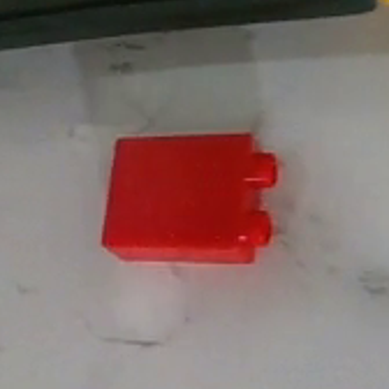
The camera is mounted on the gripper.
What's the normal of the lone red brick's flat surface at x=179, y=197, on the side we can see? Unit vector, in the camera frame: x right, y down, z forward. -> x=-0.30, y=-0.31, z=-0.90
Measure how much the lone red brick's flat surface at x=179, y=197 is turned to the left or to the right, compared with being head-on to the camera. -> 19 degrees left
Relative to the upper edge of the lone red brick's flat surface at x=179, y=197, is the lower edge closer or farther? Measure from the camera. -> closer
